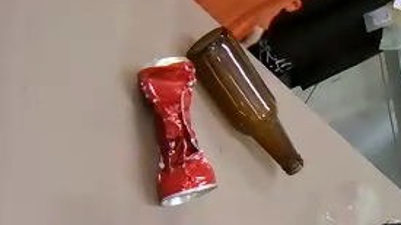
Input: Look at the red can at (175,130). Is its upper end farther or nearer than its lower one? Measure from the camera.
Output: Farther.
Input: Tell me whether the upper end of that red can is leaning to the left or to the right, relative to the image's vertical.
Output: Left.
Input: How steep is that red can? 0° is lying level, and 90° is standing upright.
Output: 2 degrees.
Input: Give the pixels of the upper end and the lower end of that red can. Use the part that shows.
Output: (165,58) and (189,201)
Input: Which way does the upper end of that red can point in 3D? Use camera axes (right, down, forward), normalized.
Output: (-0.19, -0.90, 0.40)
